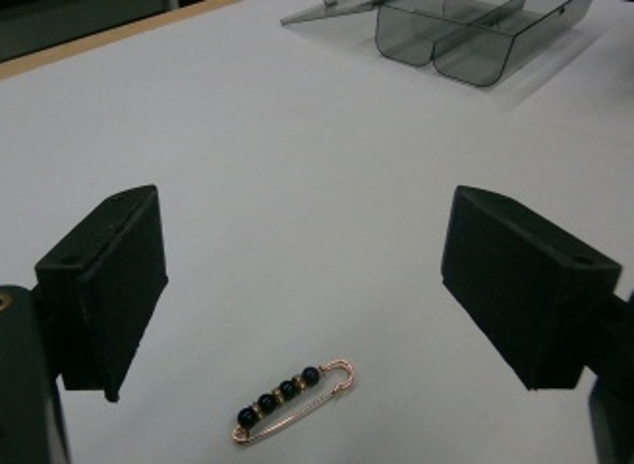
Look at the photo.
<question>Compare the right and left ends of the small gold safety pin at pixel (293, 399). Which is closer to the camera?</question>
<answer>The left end</answer>
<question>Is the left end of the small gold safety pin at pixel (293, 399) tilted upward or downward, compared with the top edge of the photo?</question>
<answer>Downward</answer>
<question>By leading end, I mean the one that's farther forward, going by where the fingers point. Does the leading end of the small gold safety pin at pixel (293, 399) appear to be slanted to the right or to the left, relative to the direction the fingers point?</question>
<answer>To the right</answer>
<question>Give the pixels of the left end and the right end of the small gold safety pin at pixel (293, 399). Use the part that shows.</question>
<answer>(231, 435) and (352, 365)</answer>
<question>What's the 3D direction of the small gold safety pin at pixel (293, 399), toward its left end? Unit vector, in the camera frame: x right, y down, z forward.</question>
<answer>[-0.82, 0.35, -0.44]</answer>
